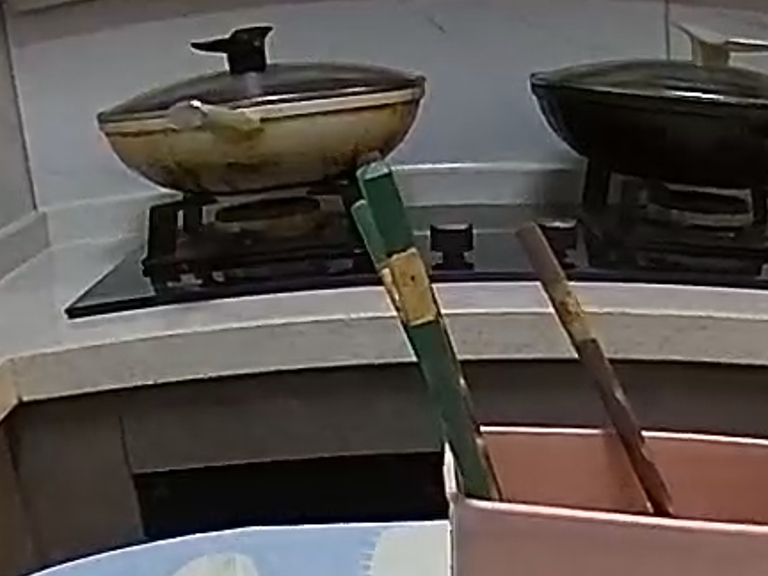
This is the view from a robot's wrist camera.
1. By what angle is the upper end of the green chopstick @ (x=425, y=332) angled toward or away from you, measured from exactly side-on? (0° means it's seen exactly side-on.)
33 degrees toward me
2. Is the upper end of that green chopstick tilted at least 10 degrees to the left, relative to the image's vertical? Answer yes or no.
Yes
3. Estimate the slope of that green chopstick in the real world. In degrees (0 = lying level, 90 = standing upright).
67 degrees
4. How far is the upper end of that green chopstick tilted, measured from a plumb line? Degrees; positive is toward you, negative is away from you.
18
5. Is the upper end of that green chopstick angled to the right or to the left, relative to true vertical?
To the left
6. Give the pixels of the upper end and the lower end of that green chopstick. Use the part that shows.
(x=361, y=167) and (x=485, y=500)
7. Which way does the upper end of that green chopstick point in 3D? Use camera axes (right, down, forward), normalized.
x=-0.31, y=-0.82, z=-0.48
